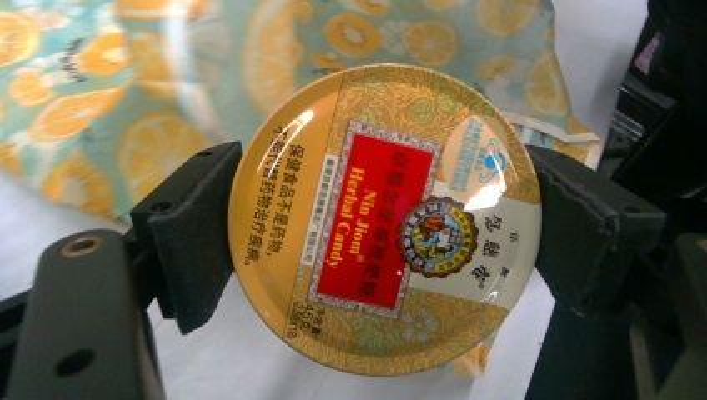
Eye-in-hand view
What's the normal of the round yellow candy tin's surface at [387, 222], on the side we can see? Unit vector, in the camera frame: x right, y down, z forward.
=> [0.04, 0.05, -1.00]
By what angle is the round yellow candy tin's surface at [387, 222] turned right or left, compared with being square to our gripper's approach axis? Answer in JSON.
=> {"direction": "right", "degrees": 3}
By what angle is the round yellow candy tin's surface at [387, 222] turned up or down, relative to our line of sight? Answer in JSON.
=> {"direction": "down", "degrees": 6}
